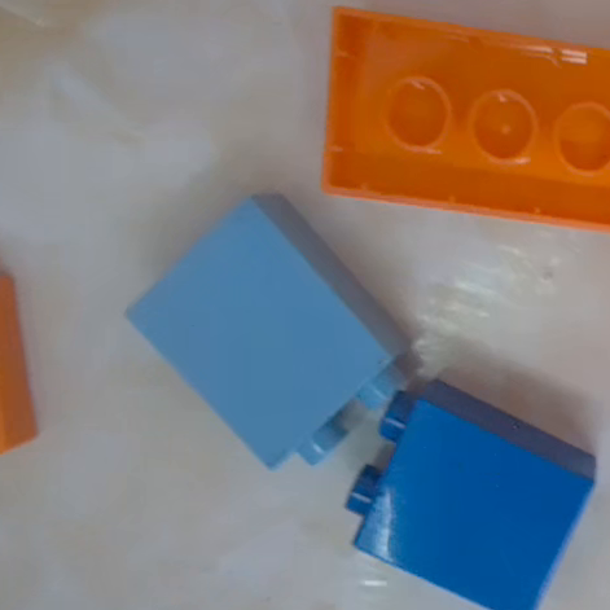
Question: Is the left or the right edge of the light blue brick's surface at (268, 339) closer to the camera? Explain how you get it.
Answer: Normal (right, down, forward): [-0.33, 0.15, -0.93]
Result: Right

